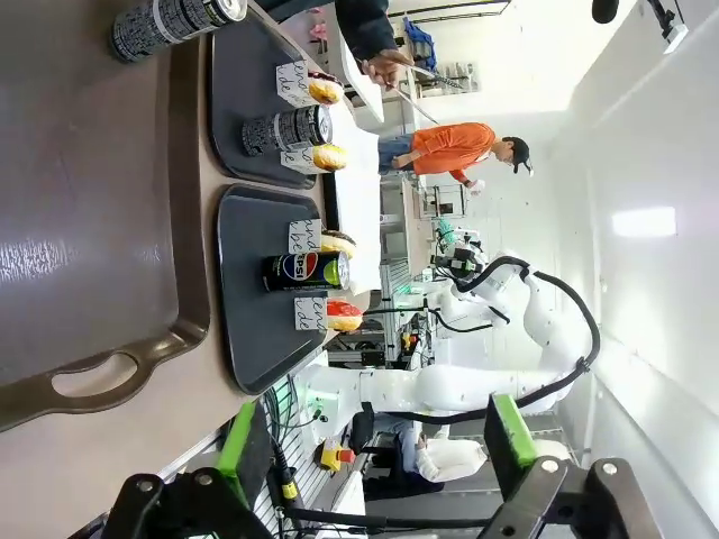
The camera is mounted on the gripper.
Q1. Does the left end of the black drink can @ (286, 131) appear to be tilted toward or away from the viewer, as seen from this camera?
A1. Away from the viewer.

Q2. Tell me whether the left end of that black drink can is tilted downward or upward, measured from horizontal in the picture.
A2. Downward.

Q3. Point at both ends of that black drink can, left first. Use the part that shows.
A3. (240, 139) and (331, 125)

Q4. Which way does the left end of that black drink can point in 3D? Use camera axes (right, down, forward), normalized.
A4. [-0.96, 0.01, 0.28]

